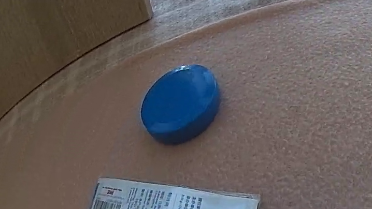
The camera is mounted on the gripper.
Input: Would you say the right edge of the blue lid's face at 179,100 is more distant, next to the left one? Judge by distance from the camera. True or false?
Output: False
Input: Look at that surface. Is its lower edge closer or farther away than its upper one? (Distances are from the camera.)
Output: Closer
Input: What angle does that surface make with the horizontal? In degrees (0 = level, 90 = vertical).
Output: 2°
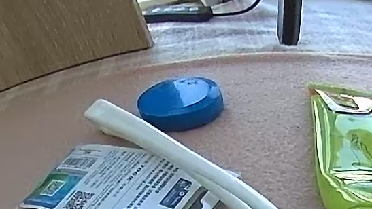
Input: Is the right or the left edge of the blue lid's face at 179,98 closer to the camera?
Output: Right
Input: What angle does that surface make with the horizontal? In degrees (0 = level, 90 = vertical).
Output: 4°
